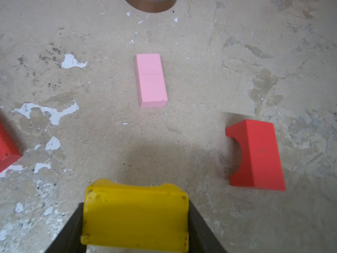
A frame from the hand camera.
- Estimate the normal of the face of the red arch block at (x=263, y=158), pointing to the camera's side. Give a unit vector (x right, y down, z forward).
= (0.30, -0.30, -0.91)
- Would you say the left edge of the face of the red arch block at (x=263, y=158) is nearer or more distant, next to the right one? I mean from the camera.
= Nearer.
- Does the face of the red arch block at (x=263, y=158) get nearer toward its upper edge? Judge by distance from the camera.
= No.
